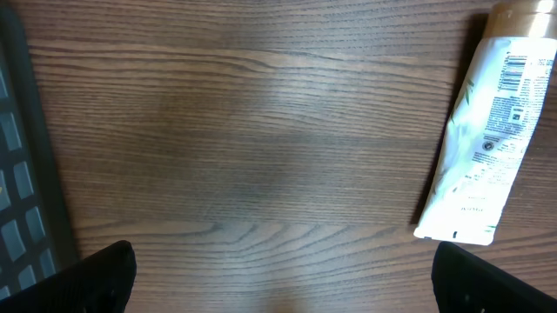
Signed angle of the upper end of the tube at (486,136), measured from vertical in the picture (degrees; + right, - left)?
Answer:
16
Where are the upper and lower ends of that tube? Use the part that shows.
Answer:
(525,2) and (454,249)
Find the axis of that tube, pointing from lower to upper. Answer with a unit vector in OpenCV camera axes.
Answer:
(0.12, -0.97, -0.22)
